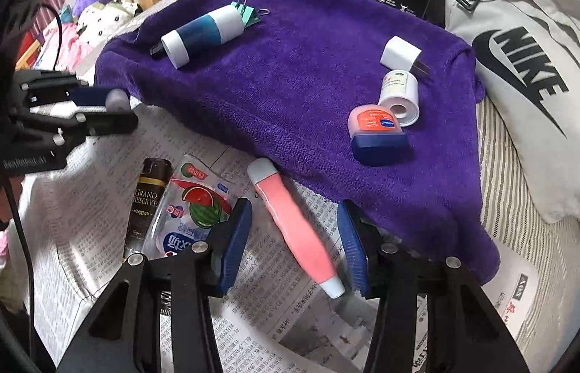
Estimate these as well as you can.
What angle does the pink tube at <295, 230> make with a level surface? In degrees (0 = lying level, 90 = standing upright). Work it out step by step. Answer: Ends: upper <255, 160>; lower <338, 297>
Axis, lower to upper (right, down, forward): (-0.50, -0.82, 0.29)
Up: (-0.03, -0.32, -0.95)
Result: 0 deg
